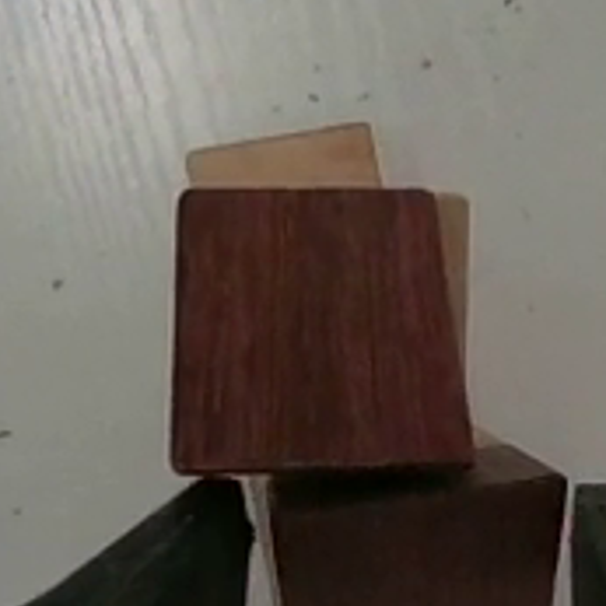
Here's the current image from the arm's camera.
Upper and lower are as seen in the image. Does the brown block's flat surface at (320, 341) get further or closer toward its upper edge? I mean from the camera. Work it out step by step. Normal (right, down, forward): [0.09, -0.40, -0.91]
Result: Further
